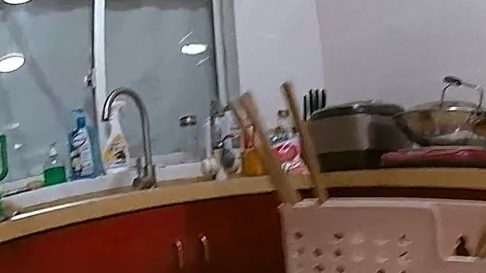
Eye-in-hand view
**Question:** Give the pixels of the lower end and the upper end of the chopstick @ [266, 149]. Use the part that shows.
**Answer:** [289, 206] and [242, 94]

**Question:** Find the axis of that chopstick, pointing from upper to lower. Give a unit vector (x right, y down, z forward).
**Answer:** [0.38, 0.92, -0.10]

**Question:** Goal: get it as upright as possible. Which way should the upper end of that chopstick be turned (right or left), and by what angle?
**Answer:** Turn it right by 17 degrees

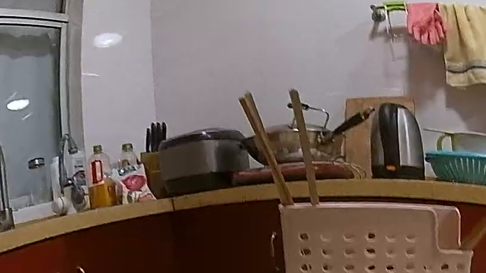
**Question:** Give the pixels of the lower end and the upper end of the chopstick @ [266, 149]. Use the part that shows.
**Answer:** [289, 205] and [243, 93]

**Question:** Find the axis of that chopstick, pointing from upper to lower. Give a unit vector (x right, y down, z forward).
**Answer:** [0.37, 0.93, 0.00]

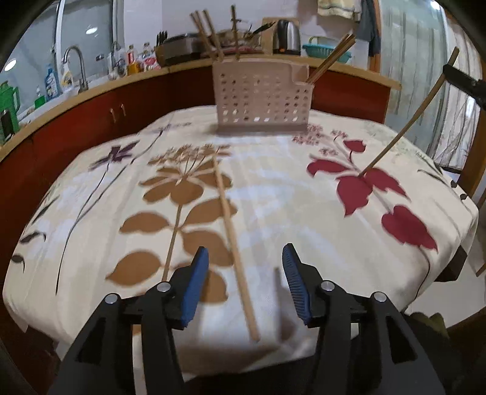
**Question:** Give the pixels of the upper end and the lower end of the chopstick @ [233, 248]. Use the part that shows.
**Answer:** [214, 153] and [256, 341]

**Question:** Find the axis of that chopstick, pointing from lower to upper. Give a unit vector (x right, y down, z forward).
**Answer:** [-0.21, -0.64, 0.74]

